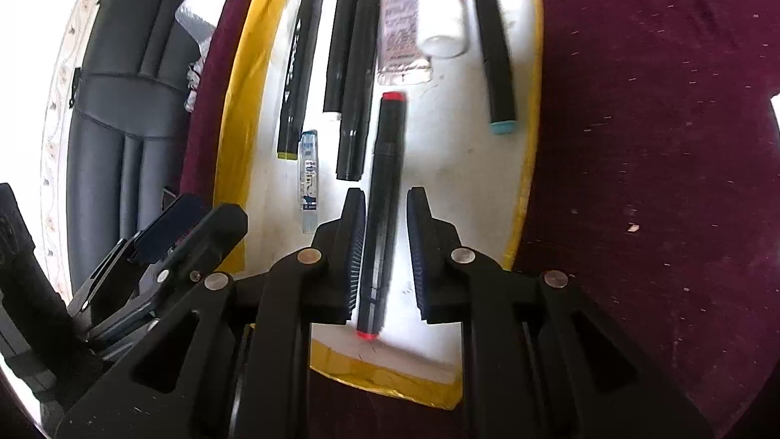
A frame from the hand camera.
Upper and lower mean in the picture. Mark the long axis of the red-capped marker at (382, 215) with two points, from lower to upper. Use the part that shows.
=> (368, 338) and (394, 91)
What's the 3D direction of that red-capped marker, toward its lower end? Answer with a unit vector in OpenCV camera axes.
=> [-0.10, 0.99, 0.12]
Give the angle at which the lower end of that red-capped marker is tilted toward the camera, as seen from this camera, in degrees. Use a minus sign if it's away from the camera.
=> -8
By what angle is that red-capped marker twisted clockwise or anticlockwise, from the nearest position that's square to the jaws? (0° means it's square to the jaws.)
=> Clockwise by 6°
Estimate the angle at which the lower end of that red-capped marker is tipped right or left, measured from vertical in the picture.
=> Left by 6°
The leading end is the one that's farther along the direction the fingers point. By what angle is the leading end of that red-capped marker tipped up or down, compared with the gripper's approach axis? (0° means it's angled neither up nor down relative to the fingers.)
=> Up by 63°
